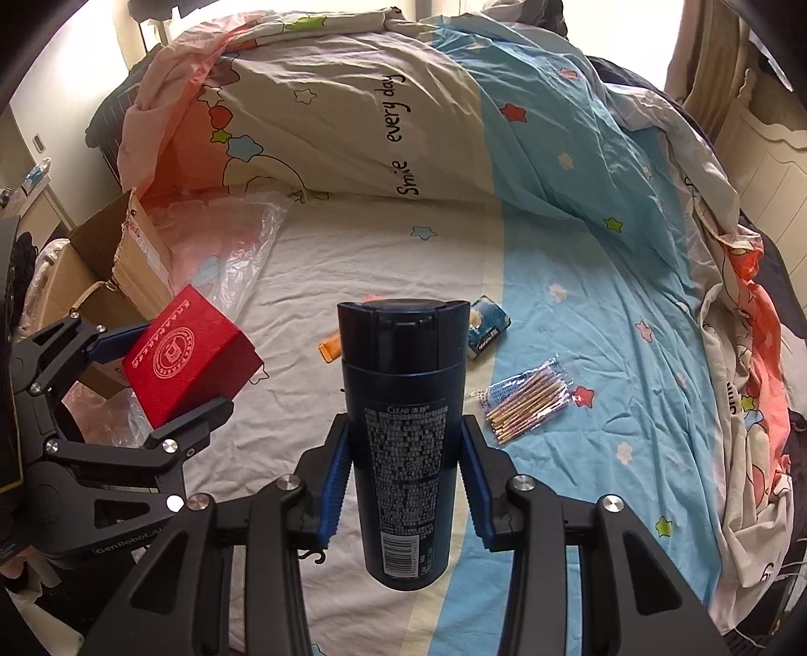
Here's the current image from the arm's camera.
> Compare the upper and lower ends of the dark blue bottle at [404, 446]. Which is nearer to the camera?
The upper end.
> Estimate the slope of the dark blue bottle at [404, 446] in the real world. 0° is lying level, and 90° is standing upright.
37 degrees.
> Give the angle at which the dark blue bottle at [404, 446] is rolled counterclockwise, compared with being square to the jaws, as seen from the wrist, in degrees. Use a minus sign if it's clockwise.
1
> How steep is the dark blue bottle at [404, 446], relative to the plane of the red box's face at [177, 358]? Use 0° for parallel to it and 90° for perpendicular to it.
40 degrees.
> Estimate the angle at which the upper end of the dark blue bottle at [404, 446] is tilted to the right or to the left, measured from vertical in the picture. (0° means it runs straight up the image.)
To the left by 1 degree.
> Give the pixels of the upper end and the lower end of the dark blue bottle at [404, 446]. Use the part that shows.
[403, 299] and [406, 590]
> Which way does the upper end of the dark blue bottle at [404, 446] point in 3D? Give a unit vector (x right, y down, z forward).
x=-0.01, y=-0.99, z=-0.12
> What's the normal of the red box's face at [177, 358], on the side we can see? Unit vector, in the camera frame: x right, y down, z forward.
x=-0.06, y=-0.54, z=-0.84
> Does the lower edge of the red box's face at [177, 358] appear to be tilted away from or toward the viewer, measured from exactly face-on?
Toward the viewer.
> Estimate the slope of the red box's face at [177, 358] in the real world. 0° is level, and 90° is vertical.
4 degrees.
